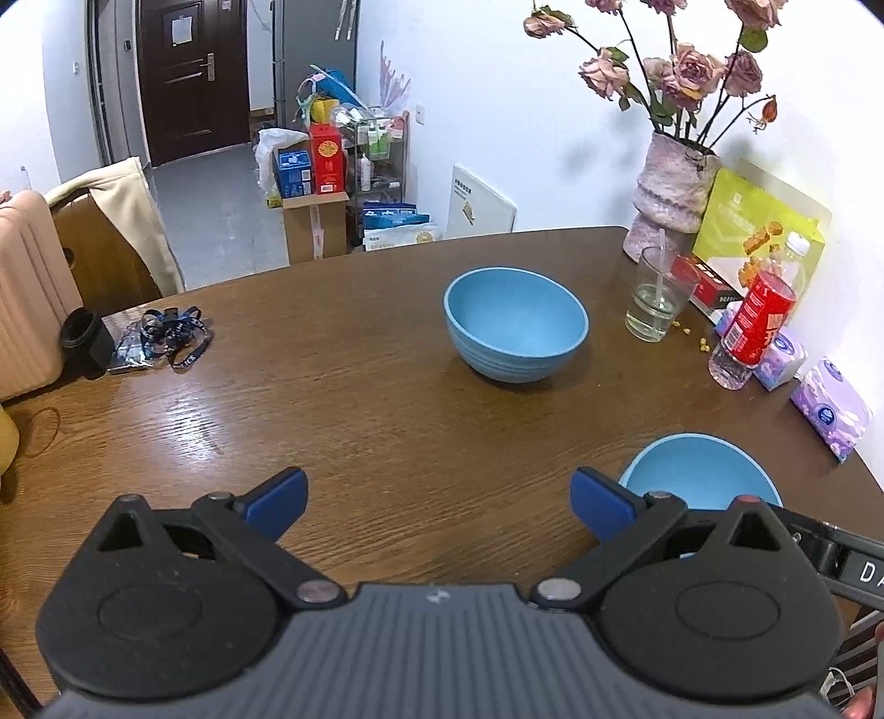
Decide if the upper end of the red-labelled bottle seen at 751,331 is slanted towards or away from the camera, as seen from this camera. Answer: Towards the camera
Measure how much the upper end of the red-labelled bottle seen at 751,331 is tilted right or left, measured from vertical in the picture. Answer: 30° right
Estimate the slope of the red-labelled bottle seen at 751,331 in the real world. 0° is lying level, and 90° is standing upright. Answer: 89°
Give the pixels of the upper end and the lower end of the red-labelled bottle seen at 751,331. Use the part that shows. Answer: 780,277 and 719,384
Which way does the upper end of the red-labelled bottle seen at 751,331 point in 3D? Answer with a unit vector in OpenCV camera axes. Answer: [0.06, -0.72, -0.69]
